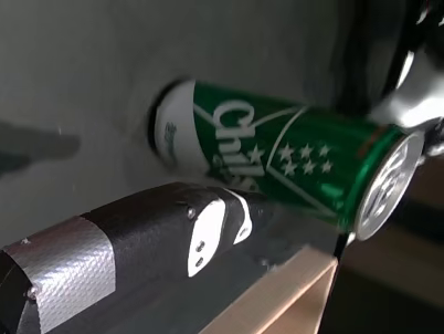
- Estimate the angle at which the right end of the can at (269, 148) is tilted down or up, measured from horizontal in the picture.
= 18 degrees down.
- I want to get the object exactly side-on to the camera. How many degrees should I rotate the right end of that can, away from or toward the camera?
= Turn it 28 degrees away from the camera.
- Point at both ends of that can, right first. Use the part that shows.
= (404, 192) and (152, 110)
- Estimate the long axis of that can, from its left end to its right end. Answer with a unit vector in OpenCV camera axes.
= (0.80, 0.33, -0.51)
